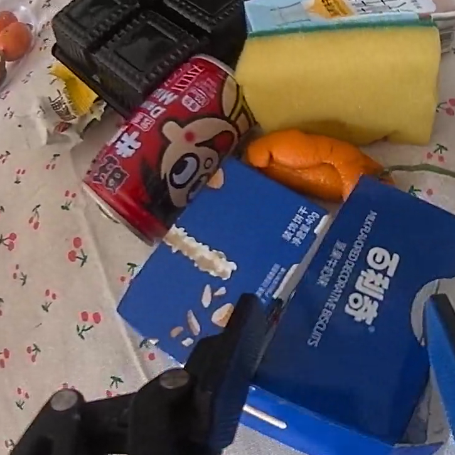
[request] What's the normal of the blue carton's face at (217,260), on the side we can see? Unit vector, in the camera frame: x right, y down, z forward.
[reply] x=-0.25, y=-0.36, z=-0.90
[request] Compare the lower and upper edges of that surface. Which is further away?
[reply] upper
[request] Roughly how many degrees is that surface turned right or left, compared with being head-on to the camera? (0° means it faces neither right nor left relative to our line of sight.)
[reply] left by 17 degrees
